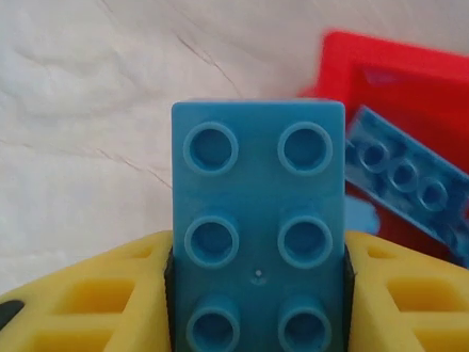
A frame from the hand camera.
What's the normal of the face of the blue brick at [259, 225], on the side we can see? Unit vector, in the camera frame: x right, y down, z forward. [-0.05, 0.14, -0.99]
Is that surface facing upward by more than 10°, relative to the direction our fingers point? yep
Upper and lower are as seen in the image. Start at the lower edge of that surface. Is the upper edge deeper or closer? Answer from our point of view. closer
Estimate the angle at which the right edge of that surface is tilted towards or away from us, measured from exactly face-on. 0°
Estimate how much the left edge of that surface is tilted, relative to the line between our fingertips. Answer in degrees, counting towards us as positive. 0
